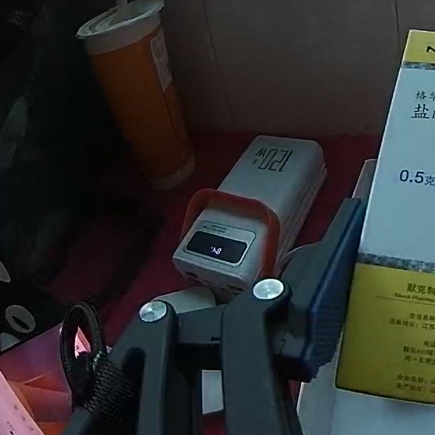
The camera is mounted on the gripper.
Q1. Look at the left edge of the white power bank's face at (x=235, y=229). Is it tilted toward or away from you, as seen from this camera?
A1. Away.

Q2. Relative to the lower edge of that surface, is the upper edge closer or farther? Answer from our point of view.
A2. Farther.

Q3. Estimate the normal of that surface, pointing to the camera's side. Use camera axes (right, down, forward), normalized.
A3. x=-0.34, y=-0.69, z=-0.64

